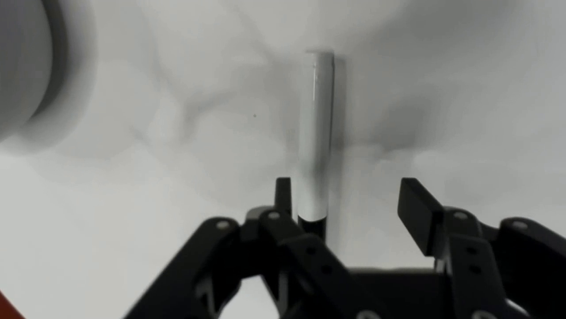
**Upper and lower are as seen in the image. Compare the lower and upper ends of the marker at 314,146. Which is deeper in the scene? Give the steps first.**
Ends: lower 310,239; upper 319,51
Axis, upper to lower (right, down, forward): x=-0.02, y=0.96, z=0.29
Result: lower

